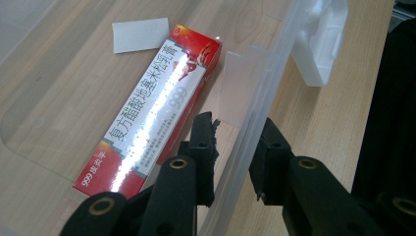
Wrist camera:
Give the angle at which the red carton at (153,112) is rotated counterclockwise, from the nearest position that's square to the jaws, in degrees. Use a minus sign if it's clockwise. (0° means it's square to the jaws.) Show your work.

Ends: upper (202,31); lower (100,200)
Axis, lower to upper (right, down, forward): x=0.44, y=-0.85, z=0.28
Fingers: x=0.00, y=-0.32, z=0.95
Result: -31

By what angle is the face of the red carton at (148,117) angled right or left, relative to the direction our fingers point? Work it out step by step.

Normal (right, down, forward): x=0.04, y=-0.29, z=-0.96
Fingers: x=0.00, y=-0.32, z=0.95
Result: 3° right

